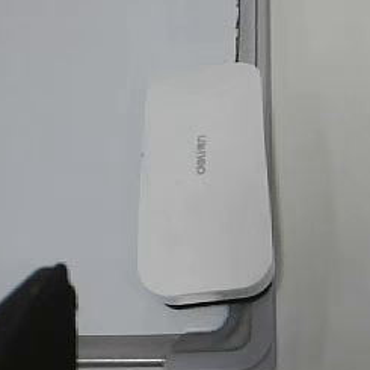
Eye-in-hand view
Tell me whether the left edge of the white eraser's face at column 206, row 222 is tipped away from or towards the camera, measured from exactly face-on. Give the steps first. Normal (right, down, forward): [-0.18, -0.55, -0.82]
Result: away from the camera
